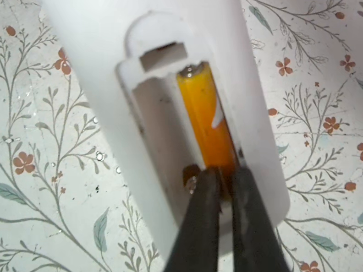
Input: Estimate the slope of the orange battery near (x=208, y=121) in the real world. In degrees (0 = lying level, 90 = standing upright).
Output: 23°
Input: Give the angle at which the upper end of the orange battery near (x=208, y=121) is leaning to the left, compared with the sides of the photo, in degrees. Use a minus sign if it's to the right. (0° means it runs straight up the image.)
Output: 18
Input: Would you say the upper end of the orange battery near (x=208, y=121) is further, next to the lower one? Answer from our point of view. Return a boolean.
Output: False
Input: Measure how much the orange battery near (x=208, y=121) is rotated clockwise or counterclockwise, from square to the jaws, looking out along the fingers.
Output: Counterclockwise by 16°
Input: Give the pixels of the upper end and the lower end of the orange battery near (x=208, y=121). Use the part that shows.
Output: (x=189, y=65) and (x=228, y=183)
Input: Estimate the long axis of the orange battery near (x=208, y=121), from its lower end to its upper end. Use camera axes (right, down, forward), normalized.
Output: [-0.34, -0.77, -0.54]
